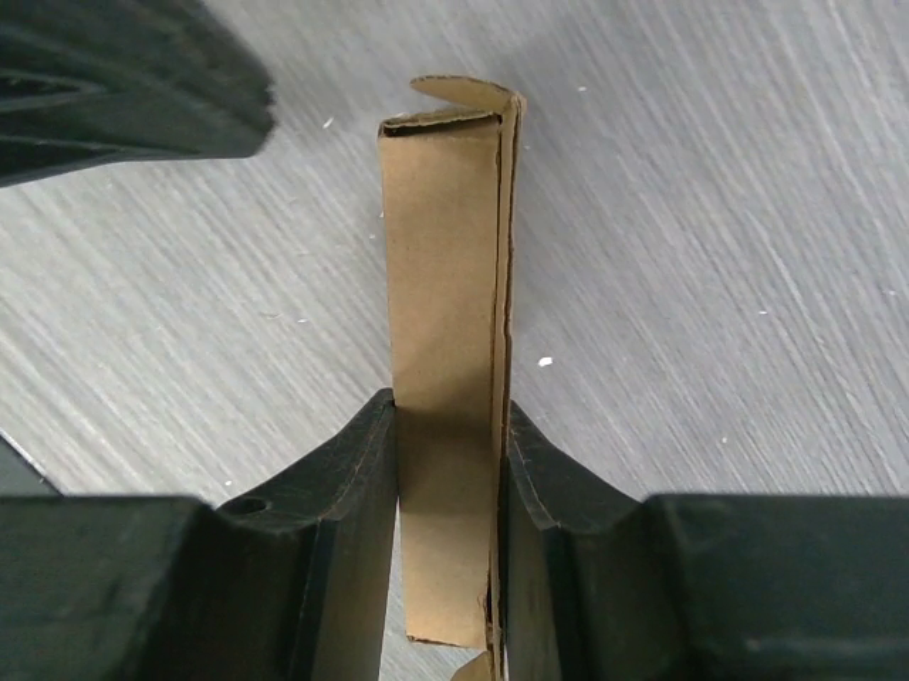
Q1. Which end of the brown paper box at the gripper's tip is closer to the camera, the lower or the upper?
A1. upper

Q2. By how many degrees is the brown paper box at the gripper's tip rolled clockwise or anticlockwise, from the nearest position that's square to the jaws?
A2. 0°

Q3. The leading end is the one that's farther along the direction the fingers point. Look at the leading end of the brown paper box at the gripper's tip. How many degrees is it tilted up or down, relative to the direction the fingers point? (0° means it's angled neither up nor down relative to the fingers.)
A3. up by 61°

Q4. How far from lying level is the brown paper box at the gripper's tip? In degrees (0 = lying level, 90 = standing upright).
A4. 4°

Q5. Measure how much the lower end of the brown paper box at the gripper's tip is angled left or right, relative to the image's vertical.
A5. 0°

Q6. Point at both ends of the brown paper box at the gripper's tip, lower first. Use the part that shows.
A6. (444, 667) and (447, 77)

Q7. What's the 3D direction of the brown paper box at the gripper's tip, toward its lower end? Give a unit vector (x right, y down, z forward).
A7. x=-0.01, y=0.93, z=0.36

